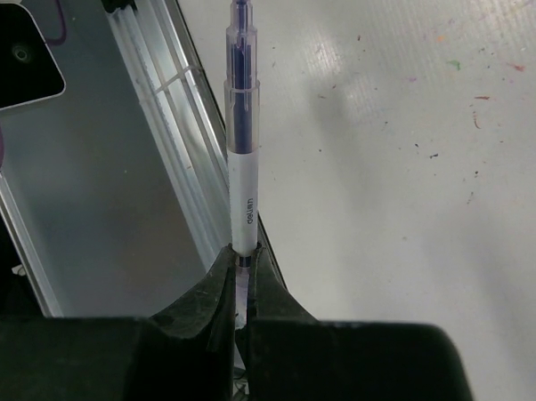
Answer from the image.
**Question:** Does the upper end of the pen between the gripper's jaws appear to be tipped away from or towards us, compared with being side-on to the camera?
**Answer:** towards us

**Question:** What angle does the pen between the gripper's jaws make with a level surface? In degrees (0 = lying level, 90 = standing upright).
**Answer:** 22 deg

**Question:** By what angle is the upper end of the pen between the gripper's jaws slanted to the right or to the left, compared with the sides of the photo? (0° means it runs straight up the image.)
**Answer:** 1 deg to the left

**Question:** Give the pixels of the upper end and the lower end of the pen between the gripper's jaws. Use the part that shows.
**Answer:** (238, 0) and (244, 266)

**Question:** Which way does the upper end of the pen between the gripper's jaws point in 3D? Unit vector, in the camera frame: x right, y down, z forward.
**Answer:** (0.03, -0.76, -0.65)

